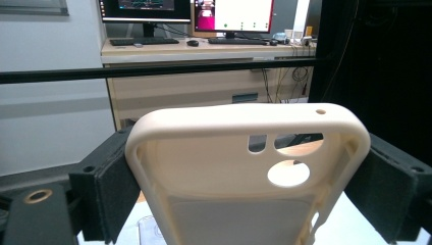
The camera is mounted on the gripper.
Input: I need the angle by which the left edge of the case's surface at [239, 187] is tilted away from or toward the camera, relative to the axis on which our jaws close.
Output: 2 degrees toward the camera
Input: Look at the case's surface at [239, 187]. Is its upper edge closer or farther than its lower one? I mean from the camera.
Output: closer
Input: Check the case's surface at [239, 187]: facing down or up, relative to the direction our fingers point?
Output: down
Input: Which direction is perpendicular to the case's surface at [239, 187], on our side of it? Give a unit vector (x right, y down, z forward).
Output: (0.03, 0.50, -0.86)
